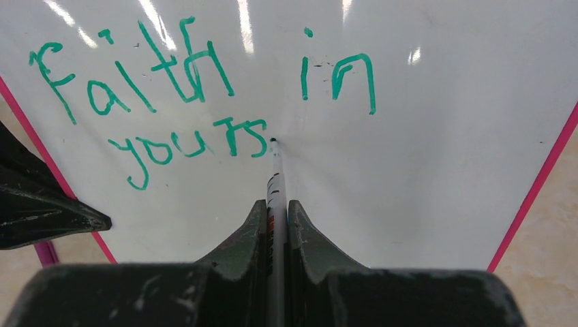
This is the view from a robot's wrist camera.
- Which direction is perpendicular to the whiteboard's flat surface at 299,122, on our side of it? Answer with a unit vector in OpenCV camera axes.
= (-0.08, 0.58, -0.81)
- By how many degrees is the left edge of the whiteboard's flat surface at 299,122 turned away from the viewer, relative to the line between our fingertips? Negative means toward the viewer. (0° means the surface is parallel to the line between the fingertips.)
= 5
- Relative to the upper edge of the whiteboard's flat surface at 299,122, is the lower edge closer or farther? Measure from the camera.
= Farther.
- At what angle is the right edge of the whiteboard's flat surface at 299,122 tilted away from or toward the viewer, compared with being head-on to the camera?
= 3° toward.
